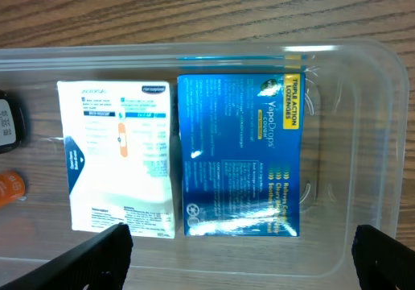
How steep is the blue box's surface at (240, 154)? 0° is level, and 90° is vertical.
6 degrees
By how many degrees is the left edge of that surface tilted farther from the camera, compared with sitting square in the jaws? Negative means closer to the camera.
1
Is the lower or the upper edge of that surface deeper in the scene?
the lower edge
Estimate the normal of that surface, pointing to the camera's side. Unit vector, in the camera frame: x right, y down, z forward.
(-0.13, 0.19, -0.97)
